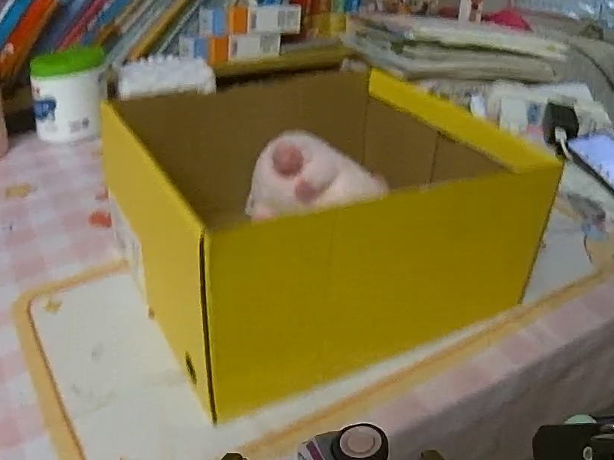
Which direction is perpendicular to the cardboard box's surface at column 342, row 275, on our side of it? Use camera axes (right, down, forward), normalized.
(0.49, 0.47, -0.73)

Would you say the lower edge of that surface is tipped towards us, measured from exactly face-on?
No

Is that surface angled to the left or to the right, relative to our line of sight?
To the right

